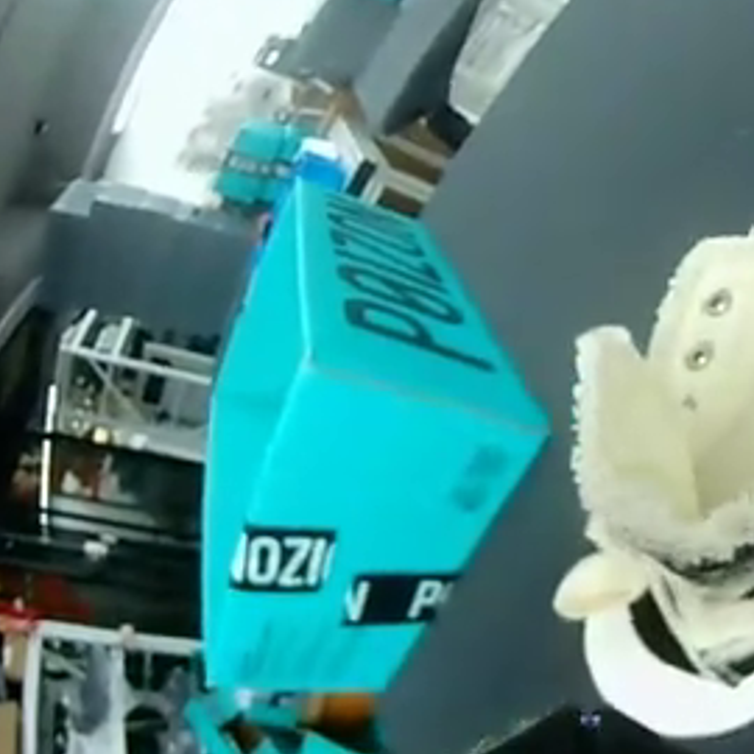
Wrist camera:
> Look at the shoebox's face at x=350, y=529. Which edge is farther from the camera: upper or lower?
Lower.
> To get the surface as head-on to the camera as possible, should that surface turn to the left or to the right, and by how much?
Turn it left by 13 deg.
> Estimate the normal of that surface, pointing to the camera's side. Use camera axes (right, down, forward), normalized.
x=0.17, y=0.50, z=-0.85
